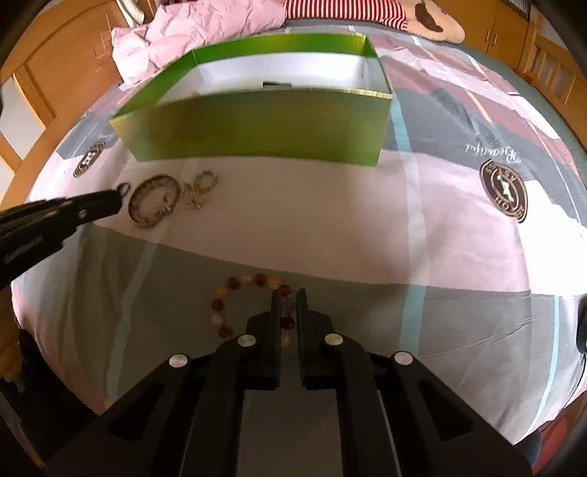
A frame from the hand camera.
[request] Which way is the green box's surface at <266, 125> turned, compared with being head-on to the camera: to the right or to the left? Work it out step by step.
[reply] Normal (right, down, forward): (-0.17, 0.89, -0.41)
Result: Left.
